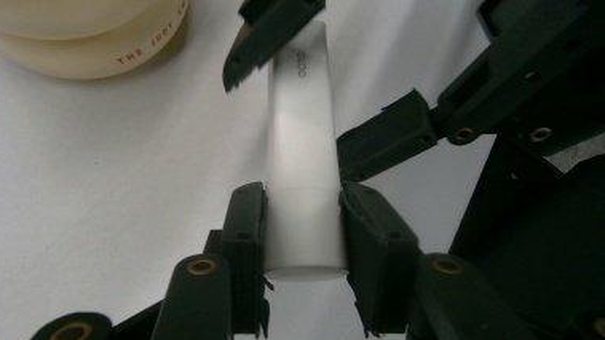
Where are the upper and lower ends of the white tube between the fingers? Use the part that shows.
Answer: (x=299, y=22) and (x=300, y=279)
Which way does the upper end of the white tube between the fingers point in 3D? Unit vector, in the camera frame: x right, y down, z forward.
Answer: [-0.01, -0.90, 0.44]
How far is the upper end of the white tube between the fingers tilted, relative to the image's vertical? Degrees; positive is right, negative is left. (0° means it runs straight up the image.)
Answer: 0
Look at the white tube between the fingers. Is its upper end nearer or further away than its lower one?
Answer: further away
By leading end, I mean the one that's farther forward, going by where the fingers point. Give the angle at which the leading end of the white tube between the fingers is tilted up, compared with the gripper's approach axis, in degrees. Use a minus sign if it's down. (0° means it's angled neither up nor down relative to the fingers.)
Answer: 50
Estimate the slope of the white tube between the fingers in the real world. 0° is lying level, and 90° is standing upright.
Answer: 14°
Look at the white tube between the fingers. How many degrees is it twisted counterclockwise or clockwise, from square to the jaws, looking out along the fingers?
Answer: clockwise by 2°
